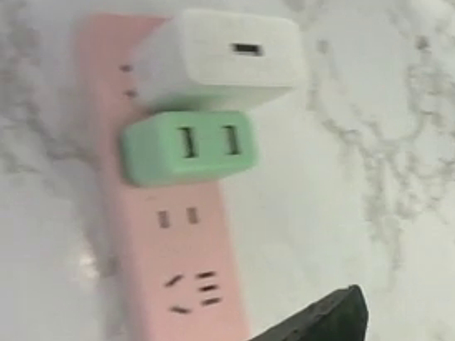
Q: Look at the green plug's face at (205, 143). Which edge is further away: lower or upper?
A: Upper.
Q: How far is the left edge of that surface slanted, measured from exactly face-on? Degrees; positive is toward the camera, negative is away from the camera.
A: 22
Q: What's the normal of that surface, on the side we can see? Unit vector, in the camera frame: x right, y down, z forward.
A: [0.40, -0.10, -0.91]
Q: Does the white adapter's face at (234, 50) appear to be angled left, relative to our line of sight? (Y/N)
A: N
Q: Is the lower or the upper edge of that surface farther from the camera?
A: Upper.
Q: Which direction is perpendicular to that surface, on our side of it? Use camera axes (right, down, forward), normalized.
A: [0.42, -0.17, -0.89]
